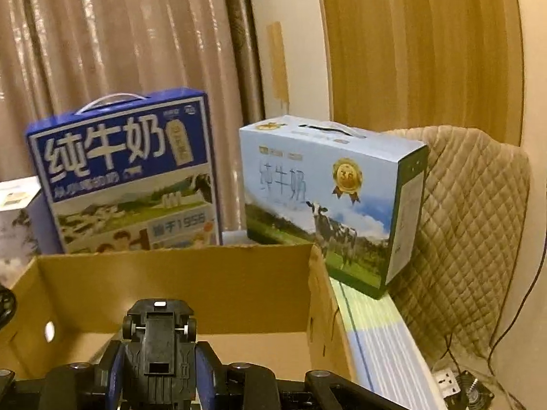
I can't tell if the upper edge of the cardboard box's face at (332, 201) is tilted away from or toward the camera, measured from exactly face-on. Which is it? Toward the camera.
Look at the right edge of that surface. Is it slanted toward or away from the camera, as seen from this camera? Toward the camera.
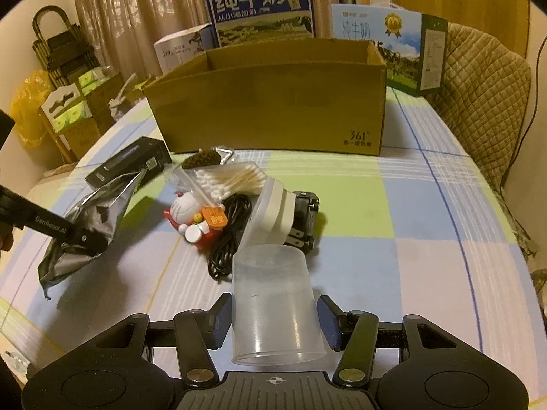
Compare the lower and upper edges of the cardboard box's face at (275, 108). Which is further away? The lower edge.
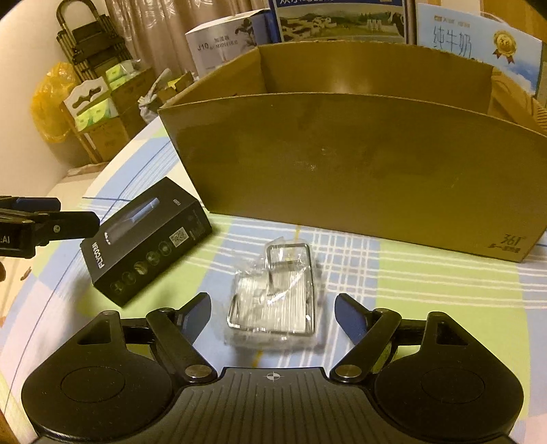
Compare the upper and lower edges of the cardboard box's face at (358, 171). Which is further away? The lower edge.
